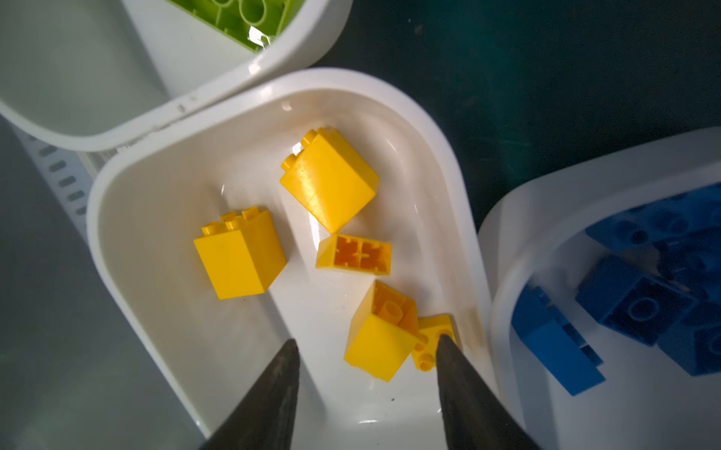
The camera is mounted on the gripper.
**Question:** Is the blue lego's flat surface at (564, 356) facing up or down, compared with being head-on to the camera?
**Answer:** down

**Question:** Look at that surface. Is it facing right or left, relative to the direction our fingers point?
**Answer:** left

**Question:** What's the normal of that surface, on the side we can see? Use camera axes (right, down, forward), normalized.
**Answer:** [-0.18, 0.39, -0.90]

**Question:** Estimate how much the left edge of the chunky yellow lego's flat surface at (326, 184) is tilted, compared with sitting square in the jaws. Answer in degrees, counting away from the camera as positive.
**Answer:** 7

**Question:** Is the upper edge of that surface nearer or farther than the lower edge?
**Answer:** nearer

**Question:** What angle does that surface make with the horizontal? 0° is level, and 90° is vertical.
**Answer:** 1°

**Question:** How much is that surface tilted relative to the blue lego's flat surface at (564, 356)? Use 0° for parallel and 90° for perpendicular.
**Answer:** 4°

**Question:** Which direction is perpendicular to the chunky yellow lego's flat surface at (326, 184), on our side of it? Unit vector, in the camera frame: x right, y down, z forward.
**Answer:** [-0.11, 0.36, -0.93]

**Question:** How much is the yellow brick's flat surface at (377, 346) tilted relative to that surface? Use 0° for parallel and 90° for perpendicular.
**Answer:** 1°

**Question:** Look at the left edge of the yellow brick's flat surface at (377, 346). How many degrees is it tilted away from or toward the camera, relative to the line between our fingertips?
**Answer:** 6° away from the camera

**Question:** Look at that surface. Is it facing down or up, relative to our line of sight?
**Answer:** down

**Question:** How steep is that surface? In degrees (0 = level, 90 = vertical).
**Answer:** 1°

